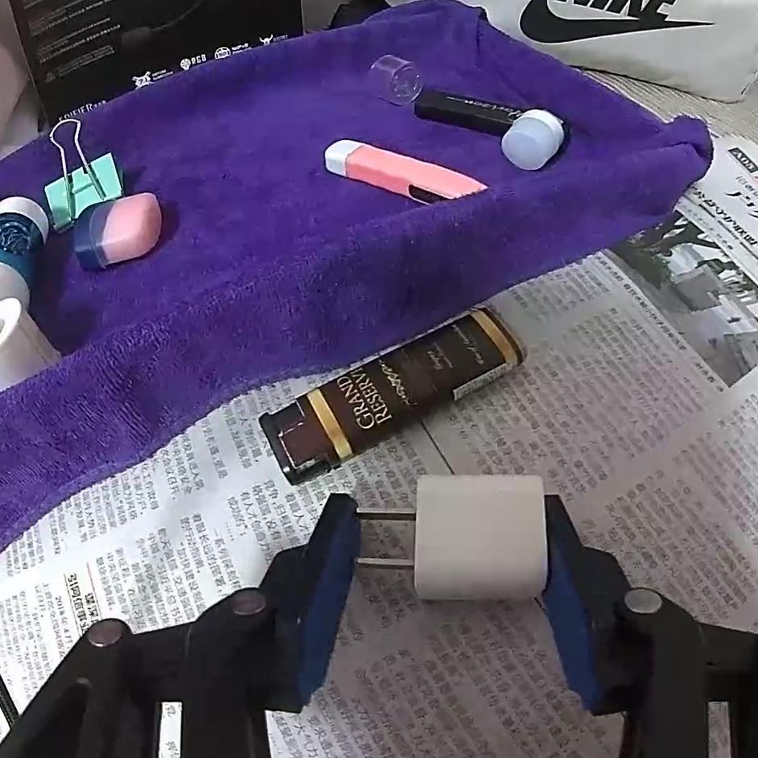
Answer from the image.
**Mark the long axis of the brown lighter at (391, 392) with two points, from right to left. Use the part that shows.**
(508, 324) and (275, 459)

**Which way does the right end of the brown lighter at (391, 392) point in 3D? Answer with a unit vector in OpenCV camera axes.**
(0.85, -0.48, 0.21)

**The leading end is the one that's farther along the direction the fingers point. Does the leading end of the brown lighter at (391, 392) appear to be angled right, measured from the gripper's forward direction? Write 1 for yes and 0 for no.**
1

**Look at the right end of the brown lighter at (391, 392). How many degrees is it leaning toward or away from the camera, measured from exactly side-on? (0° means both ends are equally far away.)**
13 deg away

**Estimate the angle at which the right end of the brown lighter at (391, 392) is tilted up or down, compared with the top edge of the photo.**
30 deg up

